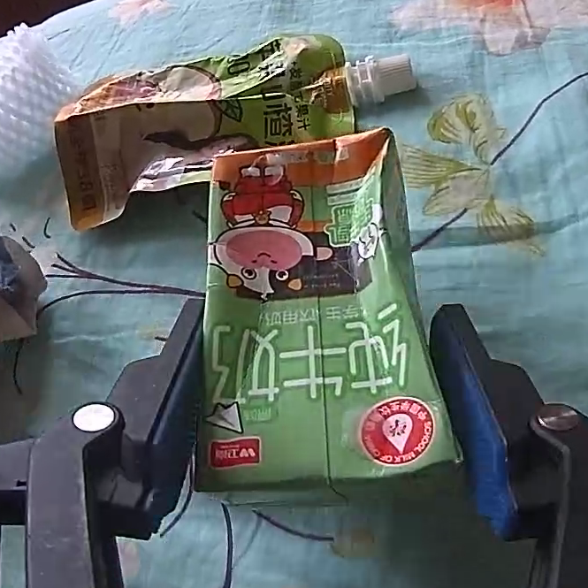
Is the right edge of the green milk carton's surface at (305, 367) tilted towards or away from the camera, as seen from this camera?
Towards

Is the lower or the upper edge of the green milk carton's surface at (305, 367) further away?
Upper

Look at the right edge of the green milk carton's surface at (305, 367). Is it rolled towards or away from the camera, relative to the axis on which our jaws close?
Towards

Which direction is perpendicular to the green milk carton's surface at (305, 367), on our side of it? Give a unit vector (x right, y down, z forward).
[-0.22, -0.53, -0.82]

